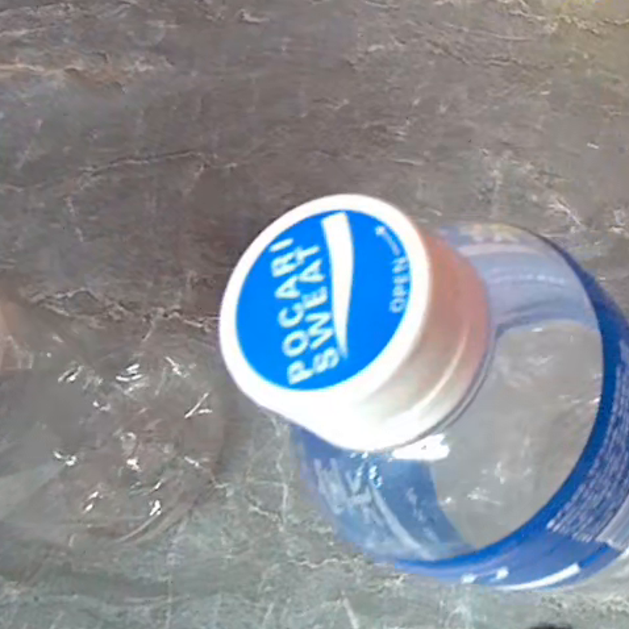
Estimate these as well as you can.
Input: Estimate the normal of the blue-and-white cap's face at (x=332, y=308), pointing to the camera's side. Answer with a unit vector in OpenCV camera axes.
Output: (-0.47, -0.28, -0.84)
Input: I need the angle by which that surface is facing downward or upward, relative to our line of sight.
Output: Up by 19°.
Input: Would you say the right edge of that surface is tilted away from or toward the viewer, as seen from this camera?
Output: Toward.
